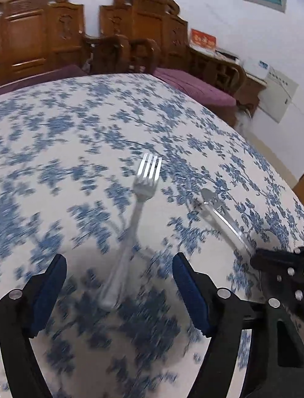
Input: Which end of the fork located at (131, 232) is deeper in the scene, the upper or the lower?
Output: The upper end
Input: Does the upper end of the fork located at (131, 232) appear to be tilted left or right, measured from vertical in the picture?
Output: Right
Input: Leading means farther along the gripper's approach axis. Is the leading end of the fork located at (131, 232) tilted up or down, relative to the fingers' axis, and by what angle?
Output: Up by 39 deg
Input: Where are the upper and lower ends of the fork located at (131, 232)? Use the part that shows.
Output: (153, 154) and (106, 310)
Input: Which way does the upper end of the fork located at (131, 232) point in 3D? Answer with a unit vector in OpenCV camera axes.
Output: (0.18, -0.74, 0.64)
